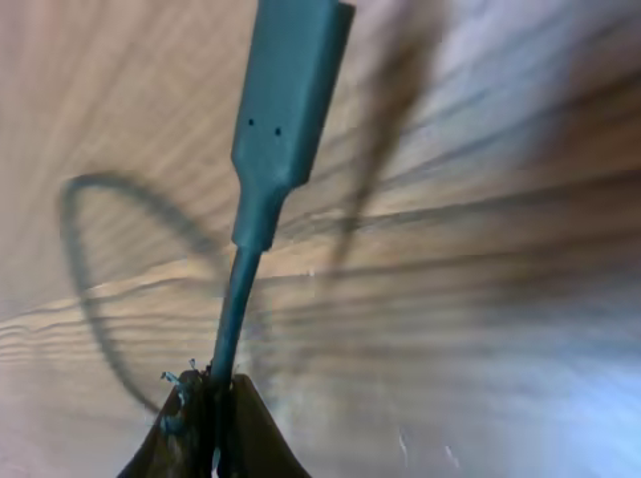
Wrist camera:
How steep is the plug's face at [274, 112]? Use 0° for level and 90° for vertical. 7 degrees
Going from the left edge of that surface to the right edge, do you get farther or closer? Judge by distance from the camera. Closer
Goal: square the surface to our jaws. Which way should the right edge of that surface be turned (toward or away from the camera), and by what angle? Turn it 39 degrees away from the camera
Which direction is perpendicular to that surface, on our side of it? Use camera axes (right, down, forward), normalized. x=-0.46, y=0.21, z=-0.86
